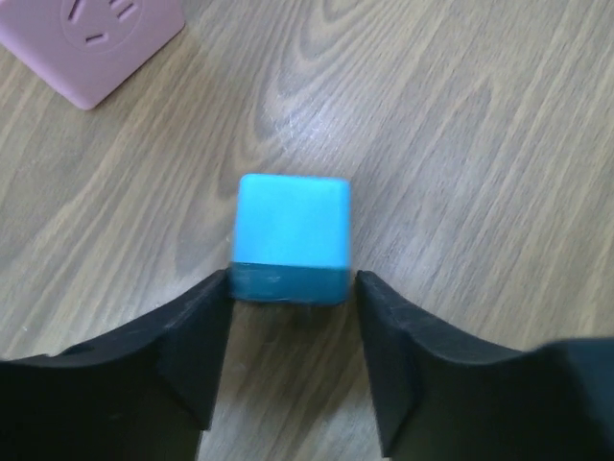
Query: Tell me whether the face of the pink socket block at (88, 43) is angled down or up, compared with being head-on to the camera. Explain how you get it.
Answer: Normal (right, down, forward): [0.70, 0.72, -0.01]
Result: down
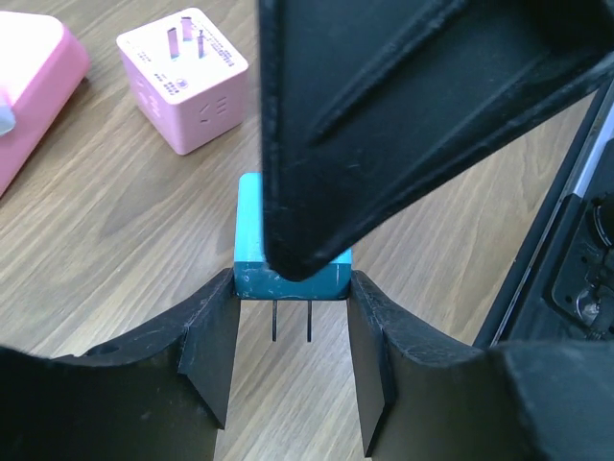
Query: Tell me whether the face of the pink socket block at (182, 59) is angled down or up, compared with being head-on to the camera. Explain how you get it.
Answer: Normal (right, down, forward): [0.20, -0.34, -0.92]
Result: up
